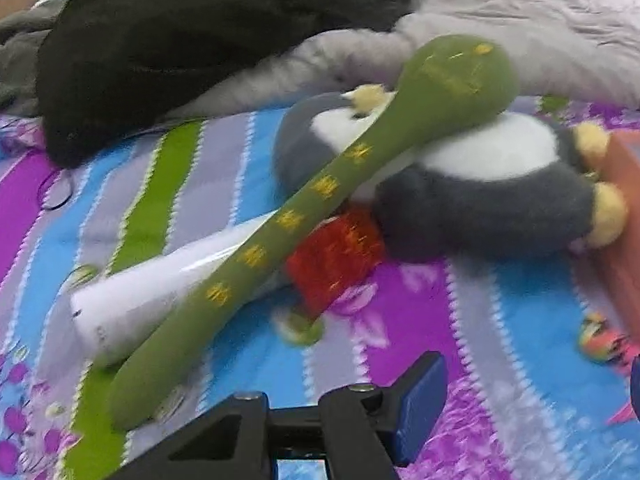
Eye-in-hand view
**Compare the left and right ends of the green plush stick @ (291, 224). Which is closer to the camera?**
Left.

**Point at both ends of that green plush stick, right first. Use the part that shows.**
(501, 49) and (109, 422)

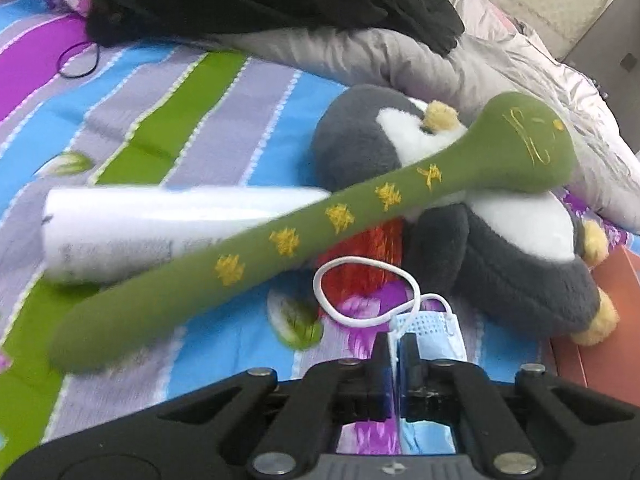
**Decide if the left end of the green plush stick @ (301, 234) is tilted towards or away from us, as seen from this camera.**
Towards.

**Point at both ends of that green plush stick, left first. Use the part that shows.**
(50, 358) and (565, 125)

